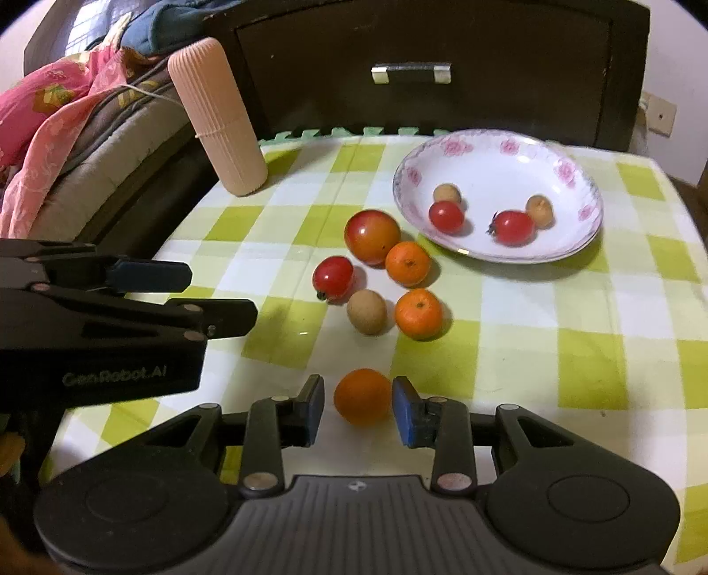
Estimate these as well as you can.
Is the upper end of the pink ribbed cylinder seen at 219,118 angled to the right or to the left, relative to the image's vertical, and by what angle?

22° to the left

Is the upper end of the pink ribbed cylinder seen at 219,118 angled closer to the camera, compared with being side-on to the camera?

yes

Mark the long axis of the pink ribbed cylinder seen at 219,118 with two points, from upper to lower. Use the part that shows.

191,44 and 250,192

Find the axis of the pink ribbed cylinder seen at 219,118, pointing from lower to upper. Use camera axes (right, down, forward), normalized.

(-0.14, -0.60, -0.79)

